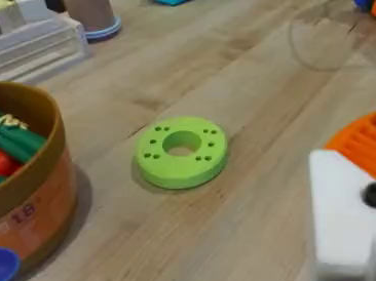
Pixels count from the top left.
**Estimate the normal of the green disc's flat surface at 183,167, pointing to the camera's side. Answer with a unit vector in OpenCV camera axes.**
x=-0.09, y=-0.72, z=-0.69

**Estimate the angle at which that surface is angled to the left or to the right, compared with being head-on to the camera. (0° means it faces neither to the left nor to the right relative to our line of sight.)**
Left by 8°

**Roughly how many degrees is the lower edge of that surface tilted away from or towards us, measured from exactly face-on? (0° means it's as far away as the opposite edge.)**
Towards by 42°

